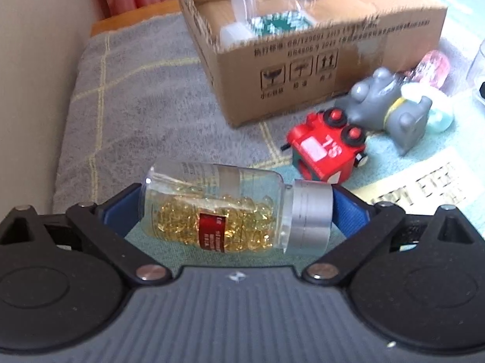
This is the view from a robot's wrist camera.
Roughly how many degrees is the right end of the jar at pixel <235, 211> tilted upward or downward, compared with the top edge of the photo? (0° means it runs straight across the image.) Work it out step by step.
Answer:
Ends: right <331, 222>; left <141, 193>
Result: down by 9°
